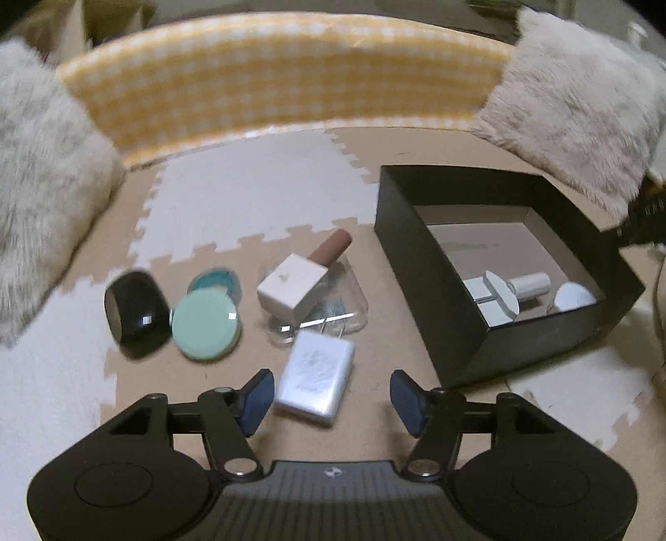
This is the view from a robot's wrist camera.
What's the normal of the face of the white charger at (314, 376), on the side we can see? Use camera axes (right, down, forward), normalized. [-0.05, -0.60, -0.80]
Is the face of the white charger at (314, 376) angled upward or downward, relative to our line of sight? Up
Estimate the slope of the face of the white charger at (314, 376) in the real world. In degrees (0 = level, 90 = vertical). 9°
